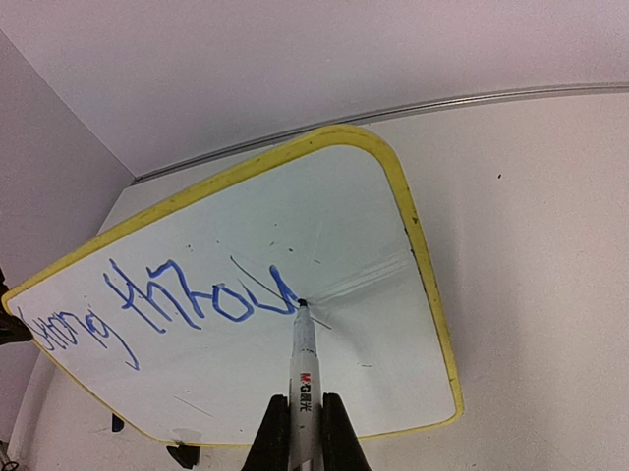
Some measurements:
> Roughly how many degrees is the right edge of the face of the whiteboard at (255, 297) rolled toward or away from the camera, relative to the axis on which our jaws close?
Toward the camera by 6°
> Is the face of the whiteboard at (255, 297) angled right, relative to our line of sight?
No
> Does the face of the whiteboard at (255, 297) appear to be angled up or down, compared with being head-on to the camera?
Down
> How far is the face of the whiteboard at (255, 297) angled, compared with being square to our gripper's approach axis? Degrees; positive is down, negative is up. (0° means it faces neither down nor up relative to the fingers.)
7
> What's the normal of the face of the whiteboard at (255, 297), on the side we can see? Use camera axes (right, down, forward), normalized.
(-0.09, 0.54, -0.84)
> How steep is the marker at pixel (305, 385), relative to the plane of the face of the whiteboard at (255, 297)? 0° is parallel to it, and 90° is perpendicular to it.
73°
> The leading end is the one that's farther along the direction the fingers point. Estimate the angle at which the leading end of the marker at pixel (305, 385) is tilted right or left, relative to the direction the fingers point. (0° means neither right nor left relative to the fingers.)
Left by 1°
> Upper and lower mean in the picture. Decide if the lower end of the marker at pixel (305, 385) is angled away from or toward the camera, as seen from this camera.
Toward the camera
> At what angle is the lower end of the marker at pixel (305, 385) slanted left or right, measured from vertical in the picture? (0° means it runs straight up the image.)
Right by 1°
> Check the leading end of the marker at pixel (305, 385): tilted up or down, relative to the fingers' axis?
Down
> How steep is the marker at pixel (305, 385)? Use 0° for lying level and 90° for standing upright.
29°
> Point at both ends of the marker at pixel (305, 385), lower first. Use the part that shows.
(306, 470) and (303, 299)
